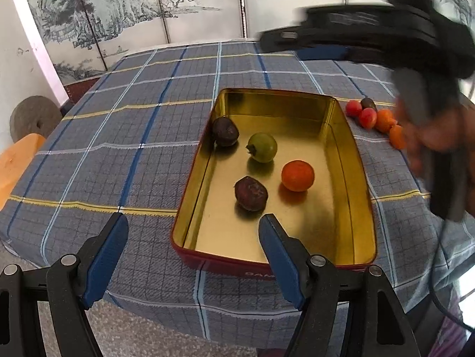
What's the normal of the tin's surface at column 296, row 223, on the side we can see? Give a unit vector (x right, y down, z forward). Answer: (-0.01, -0.60, -0.80)
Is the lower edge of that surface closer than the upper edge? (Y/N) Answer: Y
